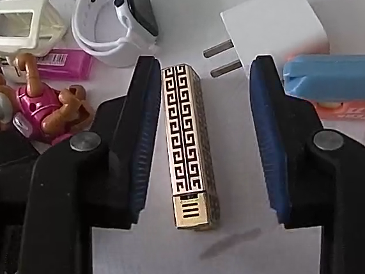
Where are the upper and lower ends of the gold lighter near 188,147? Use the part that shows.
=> 178,64 and 199,230
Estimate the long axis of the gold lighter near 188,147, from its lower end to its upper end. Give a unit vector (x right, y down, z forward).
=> x=-0.11, y=-0.96, z=0.27
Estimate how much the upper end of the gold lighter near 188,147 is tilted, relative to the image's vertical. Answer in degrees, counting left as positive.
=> 7
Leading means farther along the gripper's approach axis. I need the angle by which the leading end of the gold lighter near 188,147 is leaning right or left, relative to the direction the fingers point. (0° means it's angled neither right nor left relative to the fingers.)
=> 9 degrees left
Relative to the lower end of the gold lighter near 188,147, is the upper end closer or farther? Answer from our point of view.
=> farther
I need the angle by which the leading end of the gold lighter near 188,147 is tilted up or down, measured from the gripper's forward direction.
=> 35 degrees up
